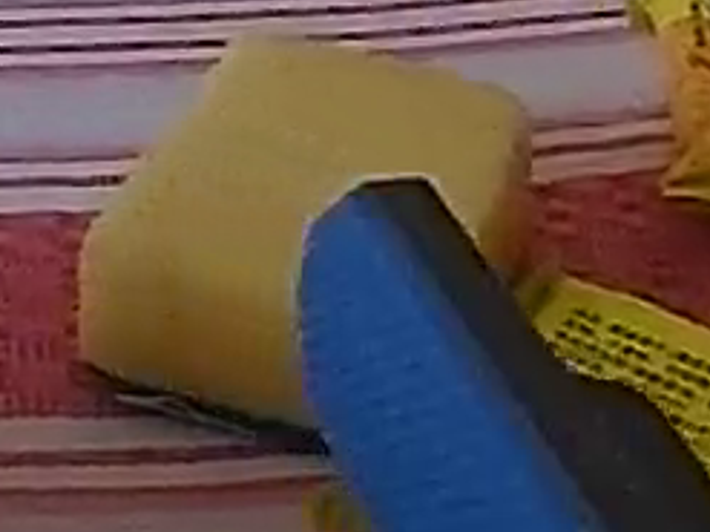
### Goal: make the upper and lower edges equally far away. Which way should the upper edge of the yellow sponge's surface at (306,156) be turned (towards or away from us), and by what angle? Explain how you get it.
Normal (right, down, forward): (0.09, -0.75, -0.65)
Result: turn it towards us by 52°

